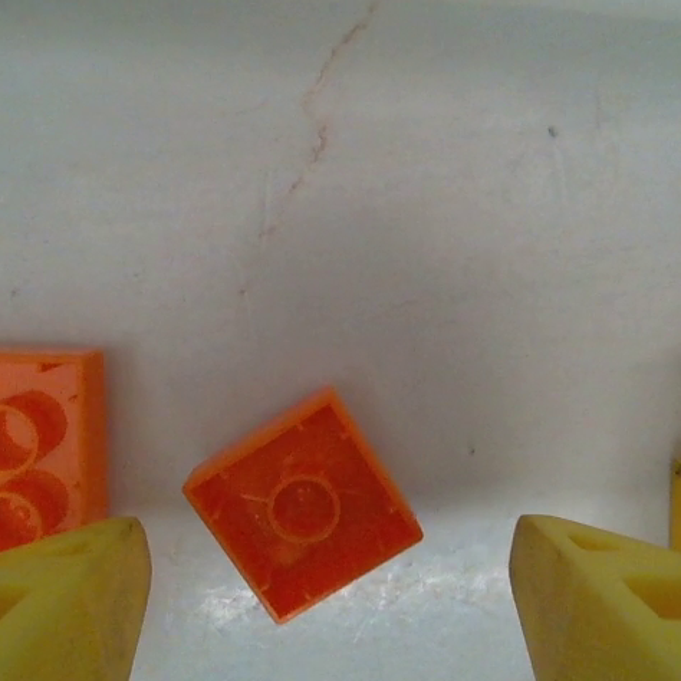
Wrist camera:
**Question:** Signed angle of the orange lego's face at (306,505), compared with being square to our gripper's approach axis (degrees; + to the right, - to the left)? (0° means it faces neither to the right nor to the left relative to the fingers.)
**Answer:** 1

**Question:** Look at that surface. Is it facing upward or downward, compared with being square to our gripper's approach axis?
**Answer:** Upward

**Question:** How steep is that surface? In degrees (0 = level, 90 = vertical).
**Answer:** 4 deg

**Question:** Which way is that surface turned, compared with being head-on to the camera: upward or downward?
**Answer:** Downward

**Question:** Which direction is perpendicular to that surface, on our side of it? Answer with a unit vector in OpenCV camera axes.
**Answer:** x=0.04, y=0.07, z=-1.00

